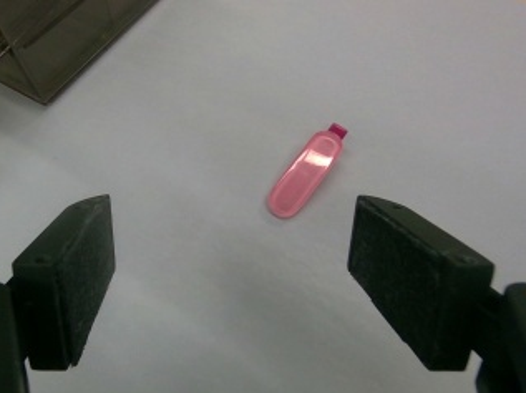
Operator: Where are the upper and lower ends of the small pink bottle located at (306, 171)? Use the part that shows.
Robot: (341, 126) and (274, 214)
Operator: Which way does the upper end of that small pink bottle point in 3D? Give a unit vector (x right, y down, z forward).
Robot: [0.58, -0.76, 0.29]
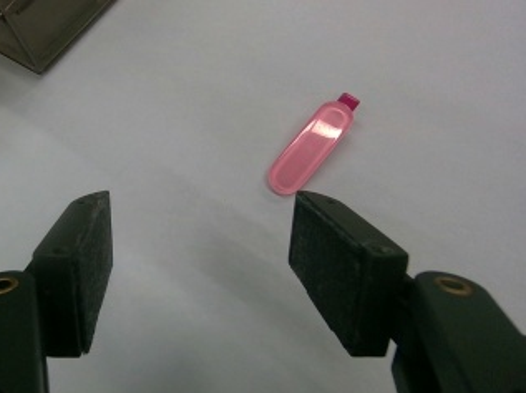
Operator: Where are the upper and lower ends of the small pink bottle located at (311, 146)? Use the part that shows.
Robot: (351, 95) and (274, 192)
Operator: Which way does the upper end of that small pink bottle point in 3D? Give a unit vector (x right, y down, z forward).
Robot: [0.60, -0.77, 0.21]
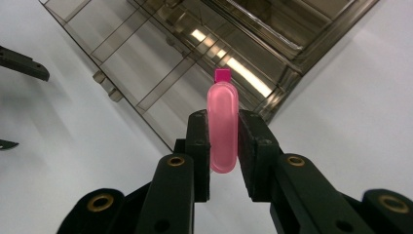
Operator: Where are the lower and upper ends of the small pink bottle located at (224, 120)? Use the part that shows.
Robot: (224, 173) and (223, 68)
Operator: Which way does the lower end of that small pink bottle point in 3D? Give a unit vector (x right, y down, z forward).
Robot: [0.02, 0.99, 0.15]
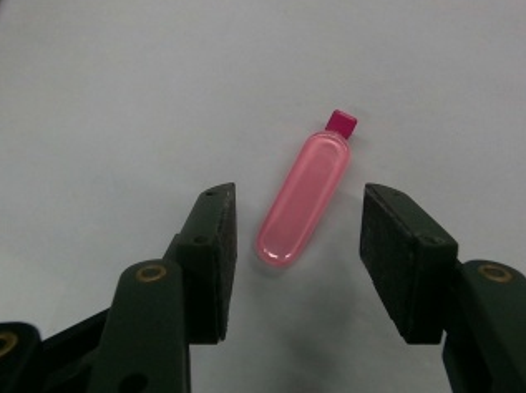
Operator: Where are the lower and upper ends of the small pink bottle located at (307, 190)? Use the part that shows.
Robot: (268, 264) and (347, 114)
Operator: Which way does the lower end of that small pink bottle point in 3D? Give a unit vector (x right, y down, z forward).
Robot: [-0.45, 0.88, 0.13]
